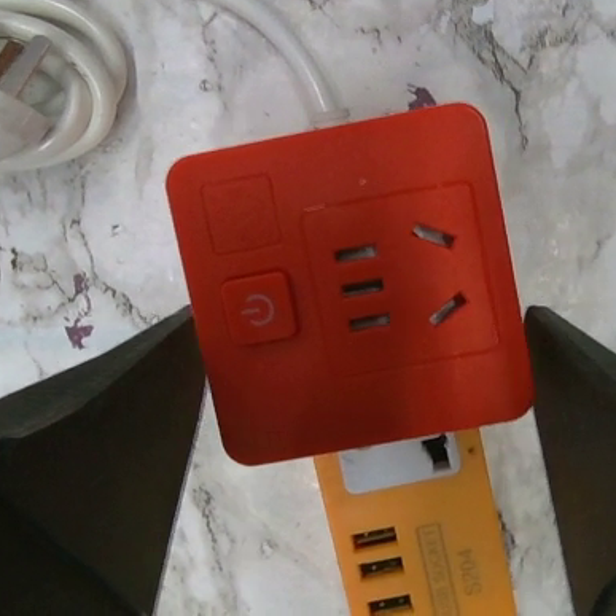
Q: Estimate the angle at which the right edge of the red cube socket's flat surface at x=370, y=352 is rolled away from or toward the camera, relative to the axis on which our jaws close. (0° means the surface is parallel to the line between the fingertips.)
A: 1 degree toward
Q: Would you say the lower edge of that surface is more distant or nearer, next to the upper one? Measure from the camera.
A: more distant
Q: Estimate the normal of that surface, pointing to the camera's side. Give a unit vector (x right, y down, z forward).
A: x=-0.15, y=0.20, z=-0.97
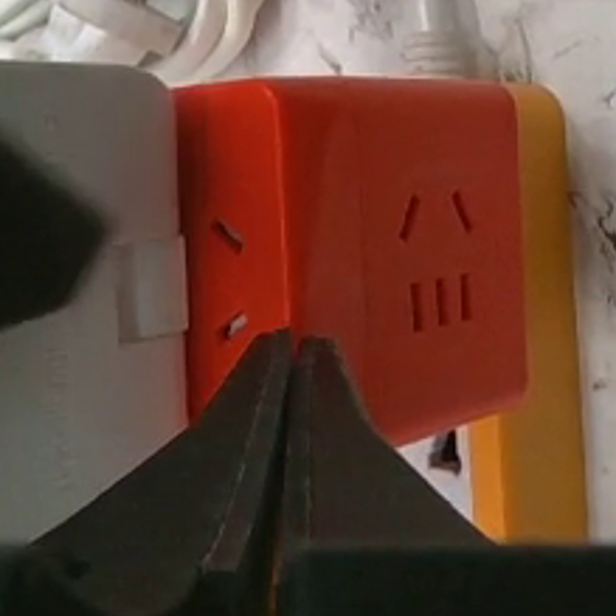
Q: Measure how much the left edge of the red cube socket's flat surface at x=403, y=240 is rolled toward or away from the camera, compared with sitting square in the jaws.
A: 42 degrees toward
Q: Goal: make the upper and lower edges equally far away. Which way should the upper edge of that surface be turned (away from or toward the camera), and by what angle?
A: 0 degrees
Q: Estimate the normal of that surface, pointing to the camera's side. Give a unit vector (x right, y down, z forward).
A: x=0.64, y=0.05, z=-0.76
